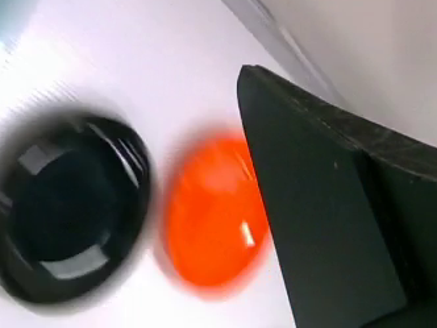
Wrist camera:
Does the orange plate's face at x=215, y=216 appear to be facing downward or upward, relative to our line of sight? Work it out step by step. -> Normal (right, down, forward): x=0.73, y=0.23, z=-0.65
Result: Downward.
